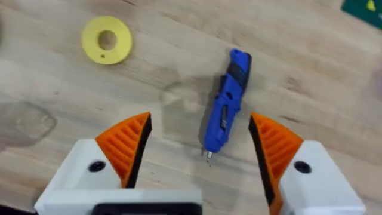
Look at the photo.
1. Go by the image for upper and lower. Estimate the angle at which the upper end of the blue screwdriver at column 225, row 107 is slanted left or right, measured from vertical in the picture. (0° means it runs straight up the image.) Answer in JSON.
{"direction": "right", "degrees": 19}
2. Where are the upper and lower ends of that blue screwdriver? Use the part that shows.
column 245, row 51 and column 206, row 162
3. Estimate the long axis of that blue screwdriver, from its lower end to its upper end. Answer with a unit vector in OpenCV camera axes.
[0.33, -0.94, -0.03]
